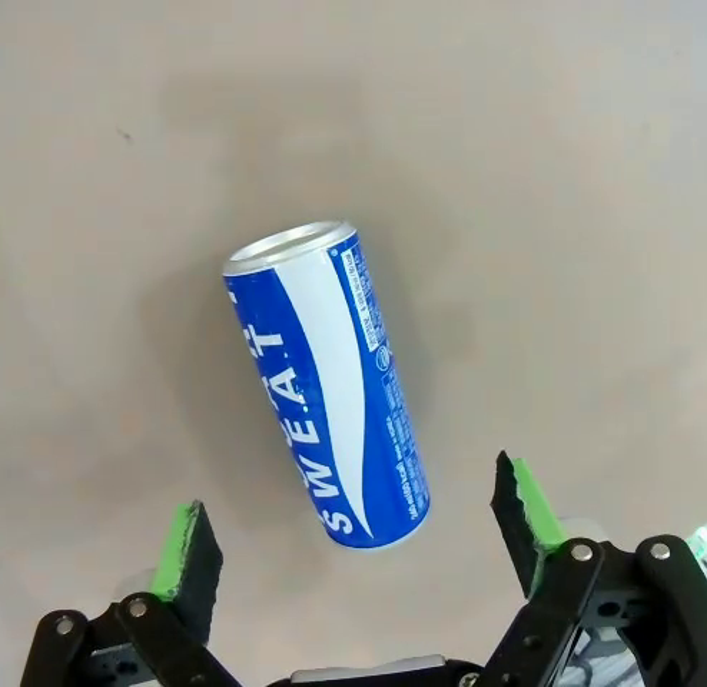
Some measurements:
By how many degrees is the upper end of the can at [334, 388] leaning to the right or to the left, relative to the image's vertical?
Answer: to the left by 17°
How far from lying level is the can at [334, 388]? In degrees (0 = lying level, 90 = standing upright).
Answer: 1°
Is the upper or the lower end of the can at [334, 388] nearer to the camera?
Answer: the upper end
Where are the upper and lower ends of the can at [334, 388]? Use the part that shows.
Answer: [286, 230] and [382, 546]
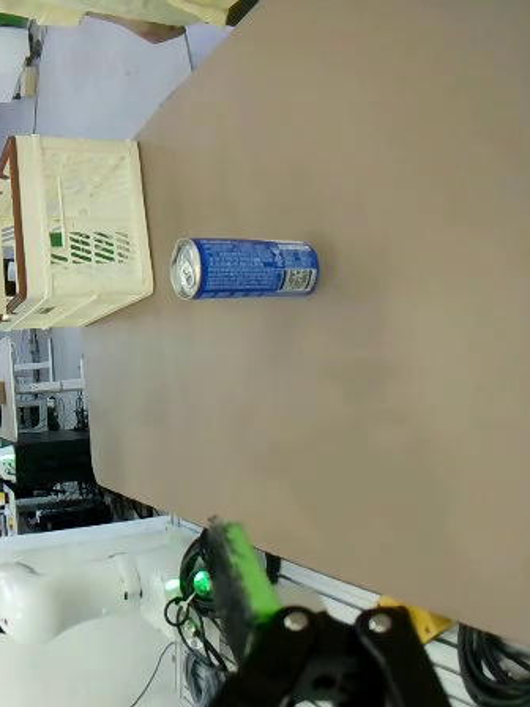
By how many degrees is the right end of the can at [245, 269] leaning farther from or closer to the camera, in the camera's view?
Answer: farther from the camera by 27°
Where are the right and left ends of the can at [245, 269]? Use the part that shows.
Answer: [319, 270] and [170, 269]
